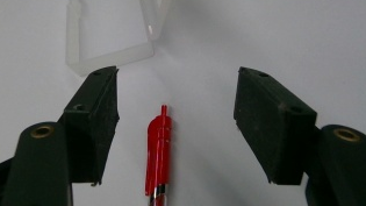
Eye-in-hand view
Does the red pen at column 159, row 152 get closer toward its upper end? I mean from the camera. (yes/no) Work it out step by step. Ends: upper column 162, row 105; lower column 154, row 205
Axis, lower to upper (right, down, forward): [0.04, -0.91, 0.41]
Result: no
